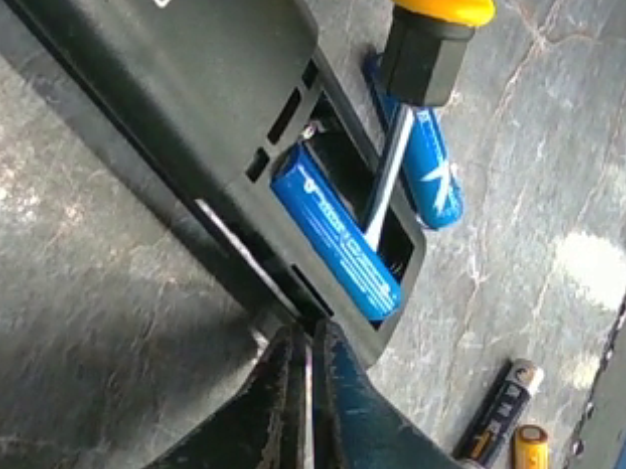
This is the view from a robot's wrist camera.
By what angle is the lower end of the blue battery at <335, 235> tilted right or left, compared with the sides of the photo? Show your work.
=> Ends: lower <391, 314>; upper <280, 156>
Result: 35 degrees right
